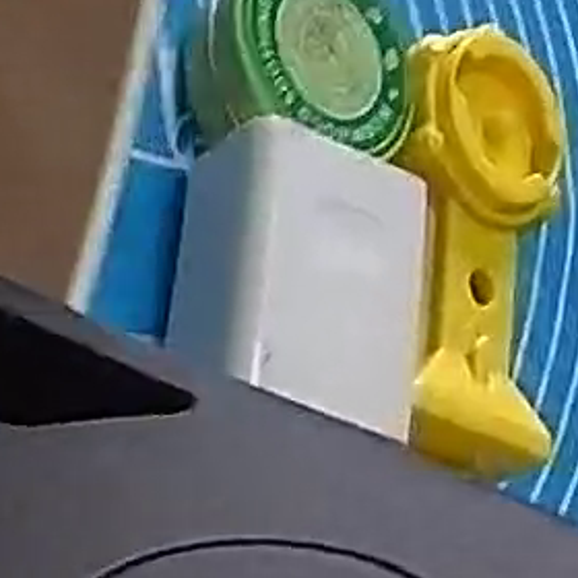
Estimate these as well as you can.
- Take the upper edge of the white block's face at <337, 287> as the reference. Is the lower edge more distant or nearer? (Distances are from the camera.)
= Nearer.
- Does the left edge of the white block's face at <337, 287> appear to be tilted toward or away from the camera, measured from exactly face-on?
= Toward the camera.
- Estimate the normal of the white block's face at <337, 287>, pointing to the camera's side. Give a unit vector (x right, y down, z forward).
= (0.64, -0.29, -0.71)
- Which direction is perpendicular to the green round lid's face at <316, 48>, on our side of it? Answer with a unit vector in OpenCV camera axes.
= (0.62, -0.33, -0.72)
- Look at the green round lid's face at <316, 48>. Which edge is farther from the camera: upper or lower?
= The upper edge.
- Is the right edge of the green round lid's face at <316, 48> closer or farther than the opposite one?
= Farther.
